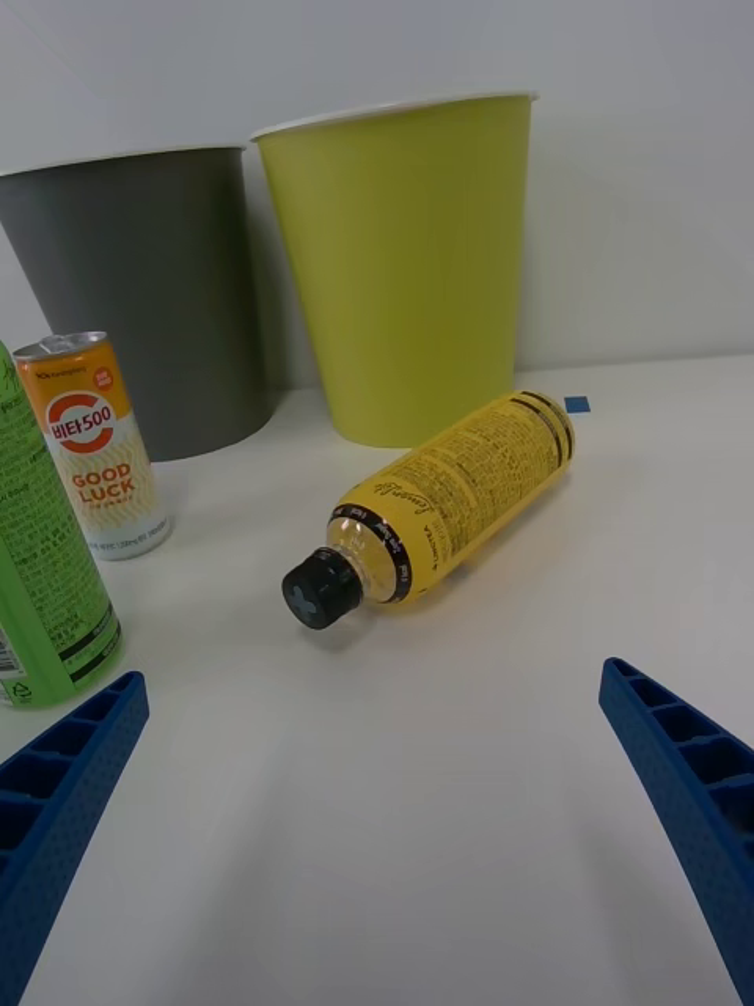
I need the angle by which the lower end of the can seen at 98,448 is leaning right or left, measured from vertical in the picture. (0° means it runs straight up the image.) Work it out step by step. Ends: lower 136,554; upper 58,334
Result: Right by 20°.
